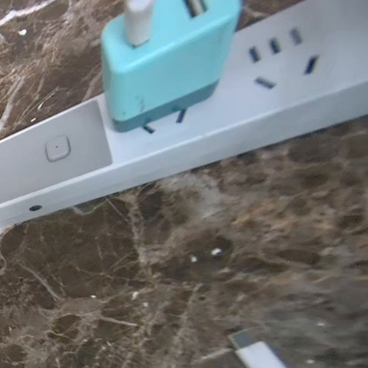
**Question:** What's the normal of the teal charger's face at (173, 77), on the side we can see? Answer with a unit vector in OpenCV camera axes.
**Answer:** x=0.31, y=0.87, z=-0.38

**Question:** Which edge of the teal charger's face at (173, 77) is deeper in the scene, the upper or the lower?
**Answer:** lower

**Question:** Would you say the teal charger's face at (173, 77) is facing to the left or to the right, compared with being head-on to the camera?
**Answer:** right

